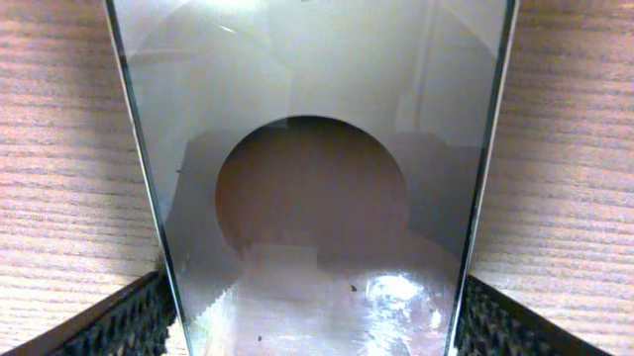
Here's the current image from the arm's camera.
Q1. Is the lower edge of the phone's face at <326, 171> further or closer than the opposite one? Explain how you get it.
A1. Normal (right, down, forward): [-0.02, 0.36, -0.93]
Result: Further.

